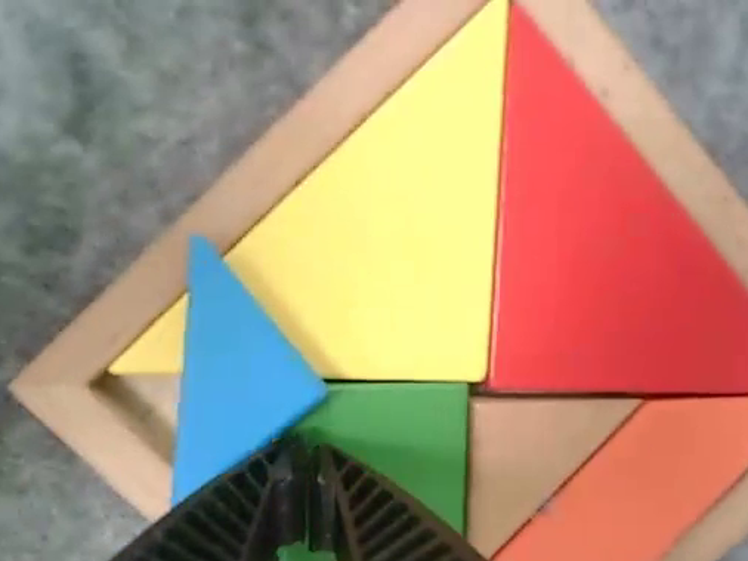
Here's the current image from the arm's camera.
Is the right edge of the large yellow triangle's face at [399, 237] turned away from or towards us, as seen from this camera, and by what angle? 9° away
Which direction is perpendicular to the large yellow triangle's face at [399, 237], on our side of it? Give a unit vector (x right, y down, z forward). [0.12, 0.02, -0.99]
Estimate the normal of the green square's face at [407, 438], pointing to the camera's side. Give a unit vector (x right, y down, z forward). [0.03, 0.04, -1.00]
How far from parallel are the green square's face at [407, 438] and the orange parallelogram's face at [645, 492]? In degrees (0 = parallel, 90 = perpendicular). 7°
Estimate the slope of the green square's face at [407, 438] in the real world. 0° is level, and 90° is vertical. 6°
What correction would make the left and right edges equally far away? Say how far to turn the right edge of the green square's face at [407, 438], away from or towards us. turn it 5° towards us
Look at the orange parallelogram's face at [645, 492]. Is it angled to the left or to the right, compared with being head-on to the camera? right
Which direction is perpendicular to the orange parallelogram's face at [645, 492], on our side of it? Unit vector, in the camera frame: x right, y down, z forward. [0.15, 0.04, -0.99]
